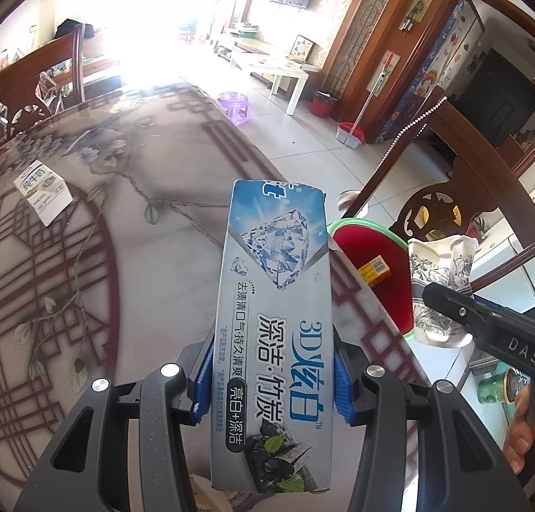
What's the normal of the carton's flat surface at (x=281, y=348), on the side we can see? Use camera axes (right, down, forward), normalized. [0.04, -0.44, -0.90]
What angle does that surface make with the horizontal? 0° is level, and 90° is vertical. 11°
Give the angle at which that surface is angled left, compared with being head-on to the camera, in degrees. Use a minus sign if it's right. -5
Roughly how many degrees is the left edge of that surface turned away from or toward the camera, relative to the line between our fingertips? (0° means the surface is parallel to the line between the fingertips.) 3° toward the camera
